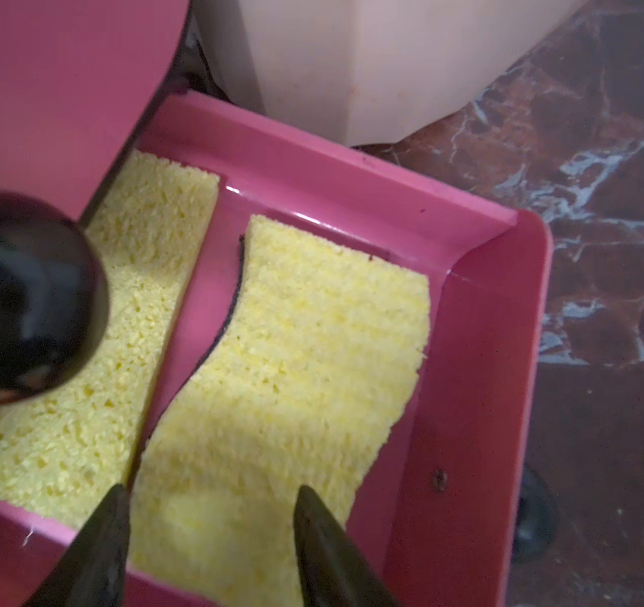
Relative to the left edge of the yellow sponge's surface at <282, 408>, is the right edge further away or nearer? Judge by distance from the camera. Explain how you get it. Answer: Normal (right, down, forward): x=0.31, y=-0.24, z=-0.92
Result: further away
